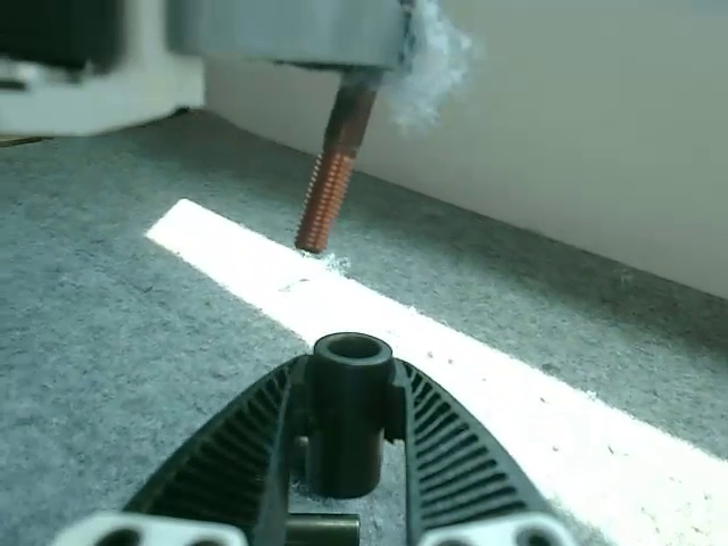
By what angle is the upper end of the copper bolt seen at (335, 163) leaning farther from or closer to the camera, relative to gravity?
23 degrees farther from the camera
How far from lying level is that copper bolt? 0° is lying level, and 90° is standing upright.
62 degrees
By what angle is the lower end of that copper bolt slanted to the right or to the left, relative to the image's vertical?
18 degrees to the left
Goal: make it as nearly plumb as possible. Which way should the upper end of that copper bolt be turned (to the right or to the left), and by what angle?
Turn it 18 degrees to the left
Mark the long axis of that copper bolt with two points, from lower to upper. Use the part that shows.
(306, 251) and (366, 68)
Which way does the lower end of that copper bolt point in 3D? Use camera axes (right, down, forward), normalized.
[-0.33, 0.93, 0.14]
